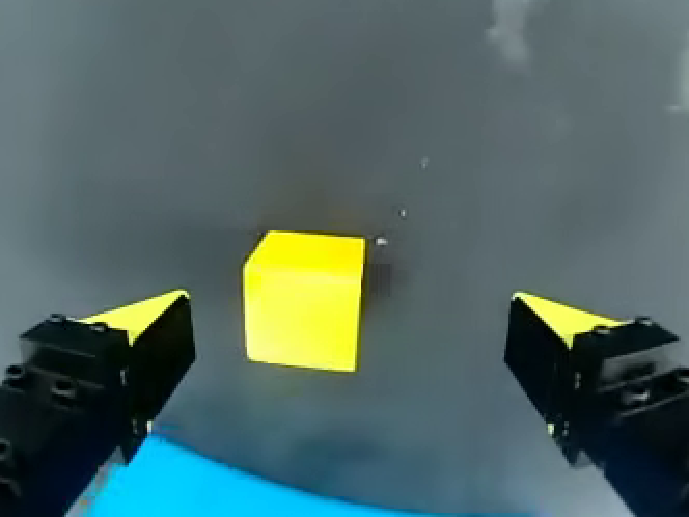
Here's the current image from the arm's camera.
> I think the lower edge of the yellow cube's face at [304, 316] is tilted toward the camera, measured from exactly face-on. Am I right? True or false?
false
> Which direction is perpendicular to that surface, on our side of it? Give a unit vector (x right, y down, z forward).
(-0.02, 0.25, -0.97)
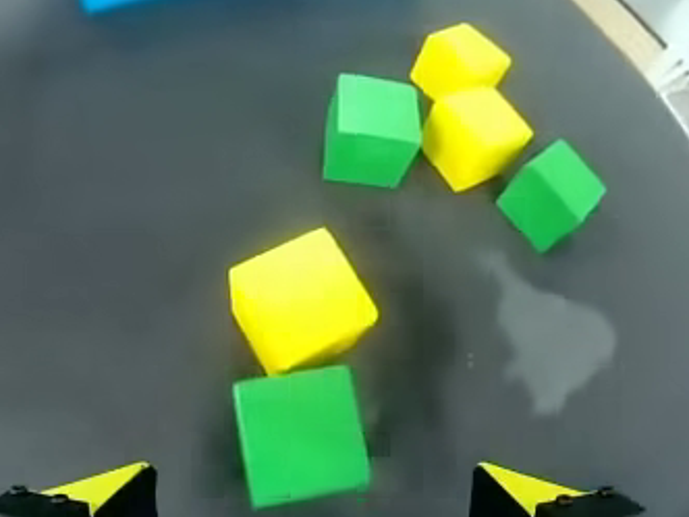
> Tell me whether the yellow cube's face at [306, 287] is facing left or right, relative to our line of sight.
right
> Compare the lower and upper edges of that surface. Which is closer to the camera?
lower
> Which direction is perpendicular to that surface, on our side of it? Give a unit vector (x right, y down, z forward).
(0.22, -0.45, -0.87)
